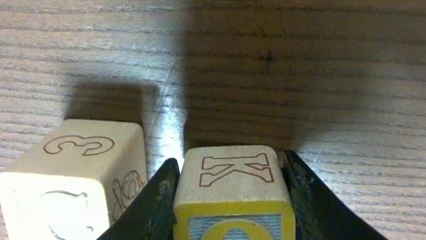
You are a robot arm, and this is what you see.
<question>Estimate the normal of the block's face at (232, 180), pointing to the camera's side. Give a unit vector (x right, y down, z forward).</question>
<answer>[-0.06, -0.91, -0.42]</answer>
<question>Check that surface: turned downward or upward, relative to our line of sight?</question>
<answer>upward</answer>
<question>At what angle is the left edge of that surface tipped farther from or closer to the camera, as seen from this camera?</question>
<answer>farther from the camera by 4 degrees</answer>
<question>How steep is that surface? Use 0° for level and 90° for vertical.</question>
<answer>89 degrees</answer>
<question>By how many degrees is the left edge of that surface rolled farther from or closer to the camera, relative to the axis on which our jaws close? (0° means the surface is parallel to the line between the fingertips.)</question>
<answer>farther from the camera by 3 degrees</answer>
